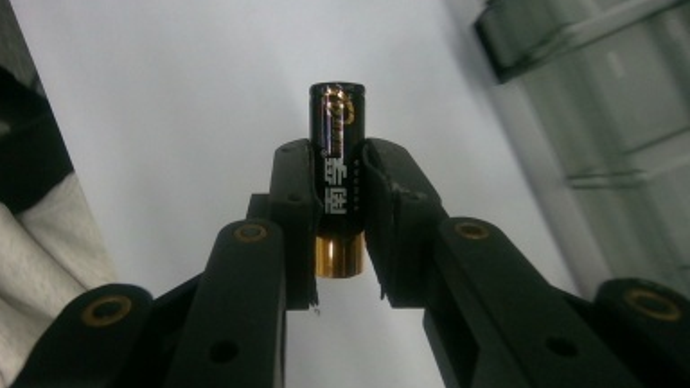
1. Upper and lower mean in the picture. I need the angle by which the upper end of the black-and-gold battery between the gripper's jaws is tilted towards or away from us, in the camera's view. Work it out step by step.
Ends: upper column 337, row 82; lower column 341, row 277
Axis, lower to upper (right, down, forward): (-0.01, -1.00, -0.08)
Result: 3 deg towards.
